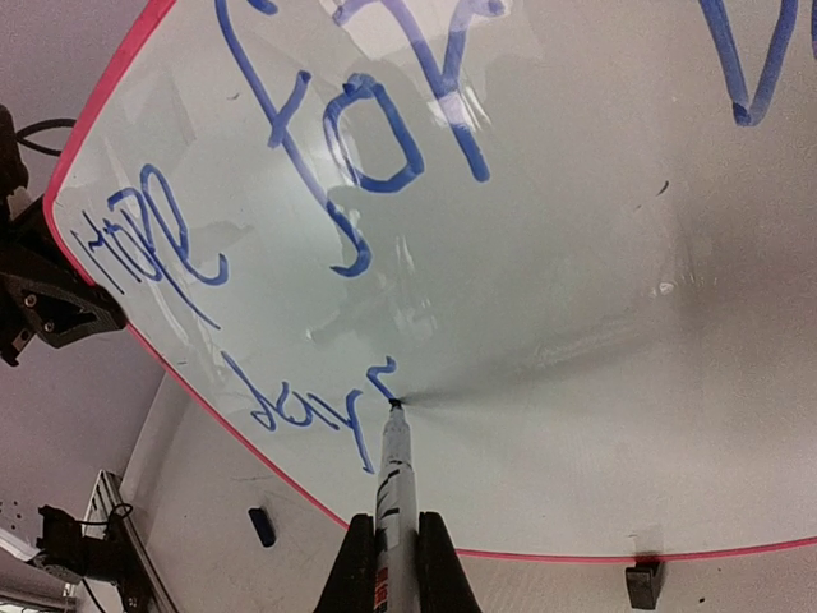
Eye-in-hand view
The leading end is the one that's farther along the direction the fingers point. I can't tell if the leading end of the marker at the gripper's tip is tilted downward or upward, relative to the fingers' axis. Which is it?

Down.

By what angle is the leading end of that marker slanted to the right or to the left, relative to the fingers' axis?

0°.

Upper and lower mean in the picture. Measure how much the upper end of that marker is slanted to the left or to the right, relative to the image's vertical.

1° right.

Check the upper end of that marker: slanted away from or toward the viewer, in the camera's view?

Away.

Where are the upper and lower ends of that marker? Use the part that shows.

column 397, row 400 and column 395, row 612

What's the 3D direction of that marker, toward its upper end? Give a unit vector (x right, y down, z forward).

(-0.02, -0.24, 0.97)

